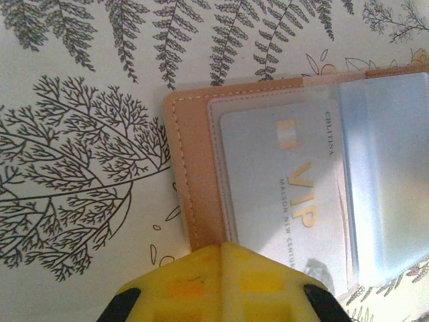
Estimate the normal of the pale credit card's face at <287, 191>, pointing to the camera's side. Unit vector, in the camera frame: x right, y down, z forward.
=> (0.37, 0.05, -0.93)
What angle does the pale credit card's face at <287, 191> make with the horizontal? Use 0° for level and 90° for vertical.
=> 2 degrees
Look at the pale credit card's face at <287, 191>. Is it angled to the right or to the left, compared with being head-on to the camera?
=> Right
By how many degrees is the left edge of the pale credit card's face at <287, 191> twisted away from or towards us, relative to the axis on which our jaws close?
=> Towards by 23 degrees
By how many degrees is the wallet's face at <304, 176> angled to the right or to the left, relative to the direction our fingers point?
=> Right by 24 degrees
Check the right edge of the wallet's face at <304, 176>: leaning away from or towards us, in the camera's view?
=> Away
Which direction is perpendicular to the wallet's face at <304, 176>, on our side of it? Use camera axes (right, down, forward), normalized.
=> (0.36, 0.05, -0.93)
